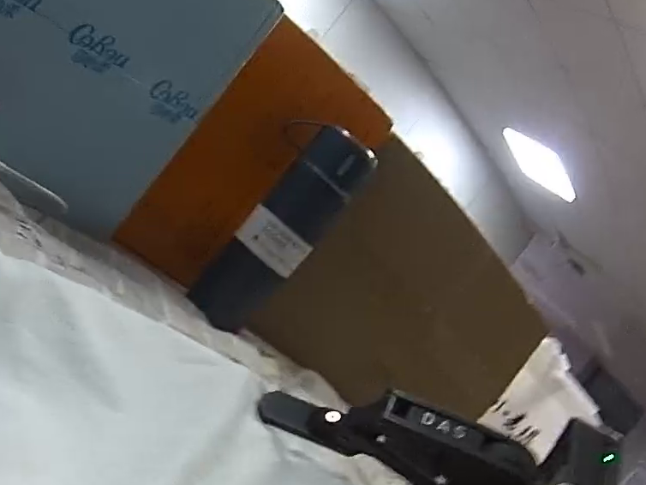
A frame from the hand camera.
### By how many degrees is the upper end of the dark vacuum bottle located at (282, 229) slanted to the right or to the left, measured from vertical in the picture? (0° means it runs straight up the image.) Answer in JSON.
{"direction": "right", "degrees": 39}

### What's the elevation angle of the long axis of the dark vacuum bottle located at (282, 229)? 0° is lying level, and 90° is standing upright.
88 degrees.

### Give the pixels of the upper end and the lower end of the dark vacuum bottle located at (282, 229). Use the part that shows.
(355, 138) and (207, 319)

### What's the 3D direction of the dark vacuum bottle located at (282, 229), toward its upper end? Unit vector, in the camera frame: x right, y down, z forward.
x=0.65, y=-0.76, z=0.01

